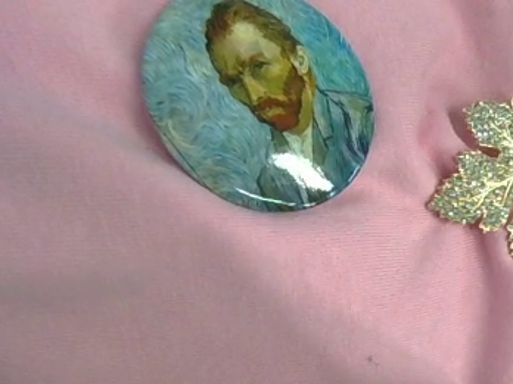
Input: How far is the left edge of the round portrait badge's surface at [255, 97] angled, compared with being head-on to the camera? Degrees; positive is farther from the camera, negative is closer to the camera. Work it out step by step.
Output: Normal (right, down, forward): [0.24, -0.15, -0.96]
Result: -15
